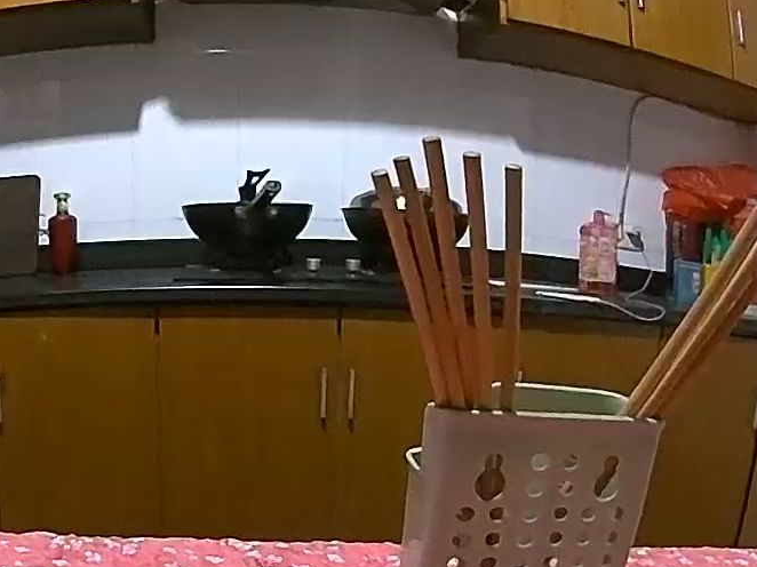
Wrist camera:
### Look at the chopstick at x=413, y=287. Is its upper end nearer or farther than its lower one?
nearer

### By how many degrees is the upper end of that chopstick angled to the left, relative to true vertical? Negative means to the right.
18

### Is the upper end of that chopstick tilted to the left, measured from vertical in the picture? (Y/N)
Y

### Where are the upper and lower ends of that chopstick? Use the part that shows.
x=378, y=170 and x=444, y=405

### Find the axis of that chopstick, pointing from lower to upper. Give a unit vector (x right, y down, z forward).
x=-0.26, y=-0.88, z=-0.41

